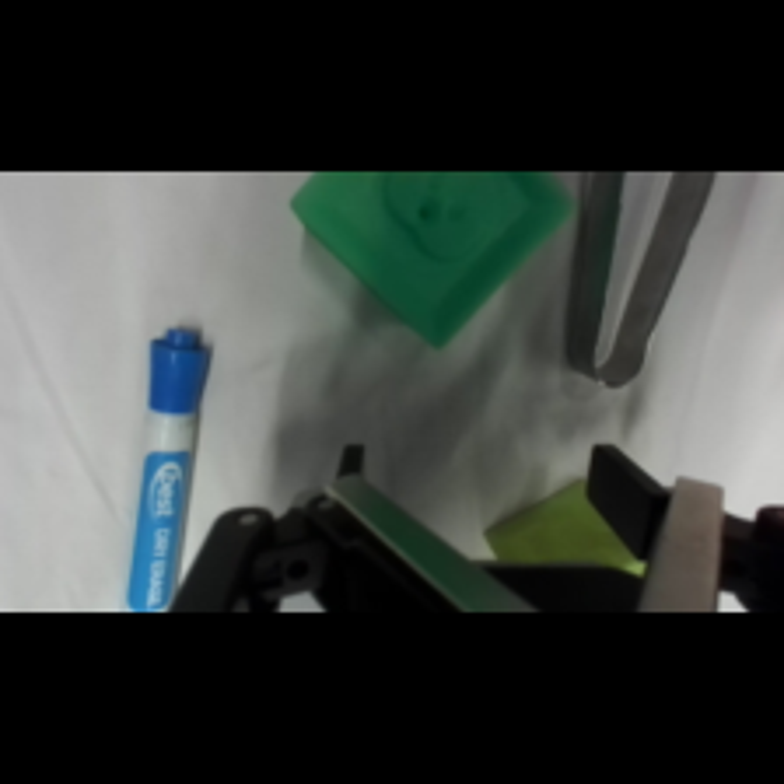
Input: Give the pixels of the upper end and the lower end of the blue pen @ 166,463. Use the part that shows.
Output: 181,329 and 150,612
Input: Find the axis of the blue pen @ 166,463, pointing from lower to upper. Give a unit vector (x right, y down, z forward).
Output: [0.22, -0.95, -0.21]
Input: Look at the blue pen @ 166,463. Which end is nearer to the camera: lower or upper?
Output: Upper.
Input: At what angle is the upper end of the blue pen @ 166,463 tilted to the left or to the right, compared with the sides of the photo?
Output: Right by 6°.
